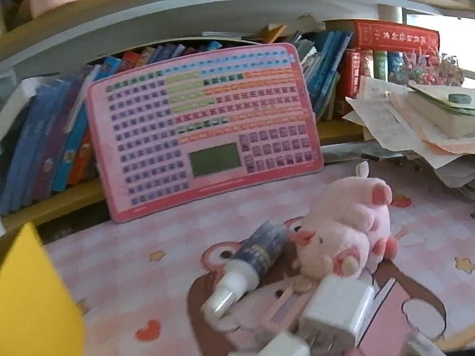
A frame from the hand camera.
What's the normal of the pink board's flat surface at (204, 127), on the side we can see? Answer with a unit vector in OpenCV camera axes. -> [0.17, -0.06, -0.98]
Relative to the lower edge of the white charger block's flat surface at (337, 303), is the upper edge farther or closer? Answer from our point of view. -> farther
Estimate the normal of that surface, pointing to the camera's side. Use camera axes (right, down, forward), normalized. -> [-0.12, -0.91, -0.40]
